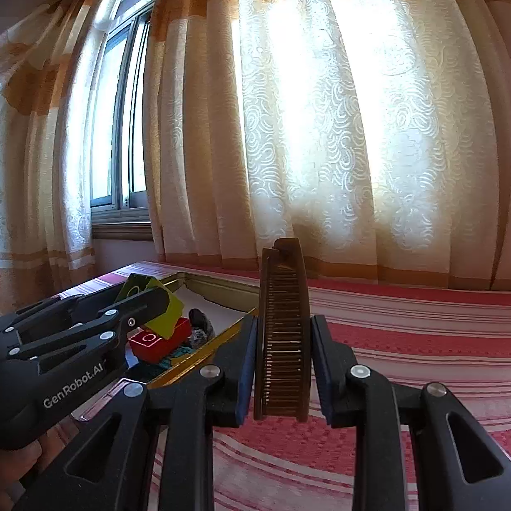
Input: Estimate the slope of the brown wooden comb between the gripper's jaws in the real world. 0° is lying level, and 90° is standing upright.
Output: 36°.
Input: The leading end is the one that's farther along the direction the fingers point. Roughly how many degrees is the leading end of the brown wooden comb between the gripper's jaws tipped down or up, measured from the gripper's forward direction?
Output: Up by 37°.
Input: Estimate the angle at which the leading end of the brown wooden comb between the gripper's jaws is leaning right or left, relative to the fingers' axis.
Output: Right by 1°.
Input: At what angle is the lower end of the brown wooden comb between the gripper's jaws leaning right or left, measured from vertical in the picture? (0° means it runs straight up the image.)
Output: Left by 1°.
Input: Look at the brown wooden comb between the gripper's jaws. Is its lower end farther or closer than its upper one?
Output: Closer.
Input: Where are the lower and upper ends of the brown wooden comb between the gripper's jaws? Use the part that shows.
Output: 283,421 and 285,237
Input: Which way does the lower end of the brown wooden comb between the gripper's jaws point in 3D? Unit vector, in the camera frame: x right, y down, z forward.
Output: x=-0.08, y=0.78, z=-0.62
